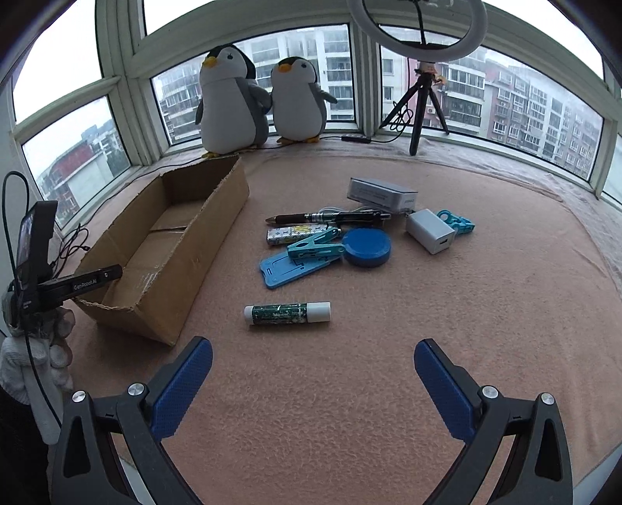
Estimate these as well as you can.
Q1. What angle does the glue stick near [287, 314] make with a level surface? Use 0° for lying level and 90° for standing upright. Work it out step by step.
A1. Ends: right [330, 312]; left [244, 315]
Axis, left to right (right, down, forward): x=1.00, y=-0.06, z=-0.07
Up: x=-0.10, y=-0.72, z=-0.69
Result: 0°.

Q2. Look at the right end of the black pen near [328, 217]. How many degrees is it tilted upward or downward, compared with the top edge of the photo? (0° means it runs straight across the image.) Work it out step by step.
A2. Ends: right [390, 216]; left [265, 221]
Result: Up by 2°.

